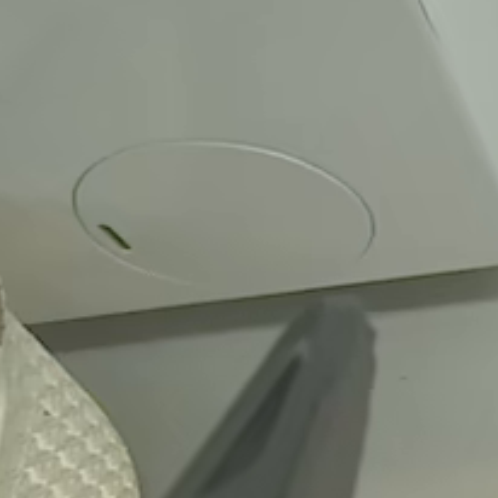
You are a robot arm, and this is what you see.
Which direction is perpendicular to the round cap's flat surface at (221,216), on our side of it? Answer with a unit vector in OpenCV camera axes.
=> [-0.10, 0.87, -0.47]
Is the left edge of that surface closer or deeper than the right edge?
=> Deeper
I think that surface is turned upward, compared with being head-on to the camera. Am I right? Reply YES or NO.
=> NO
